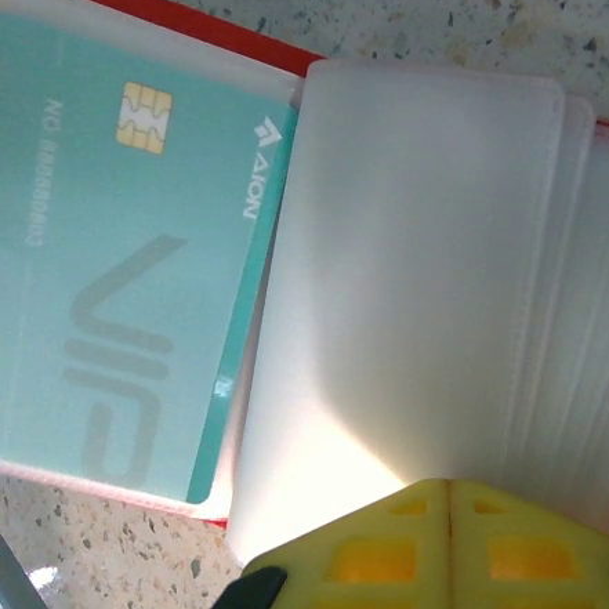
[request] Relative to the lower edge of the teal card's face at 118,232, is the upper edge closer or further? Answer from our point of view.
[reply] Closer
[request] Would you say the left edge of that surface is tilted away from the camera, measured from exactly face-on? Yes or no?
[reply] Yes
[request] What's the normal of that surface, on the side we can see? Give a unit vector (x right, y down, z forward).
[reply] (-0.14, 0.26, -0.96)
